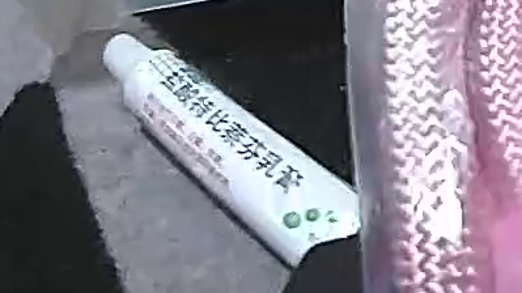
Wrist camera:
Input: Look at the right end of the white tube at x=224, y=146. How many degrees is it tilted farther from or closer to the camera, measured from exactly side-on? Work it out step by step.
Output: Ends: right x=344, y=249; left x=111, y=36
Axis, left to right (right, down, forward): [0.64, 0.53, -0.55]
Result: 37 deg closer to the camera
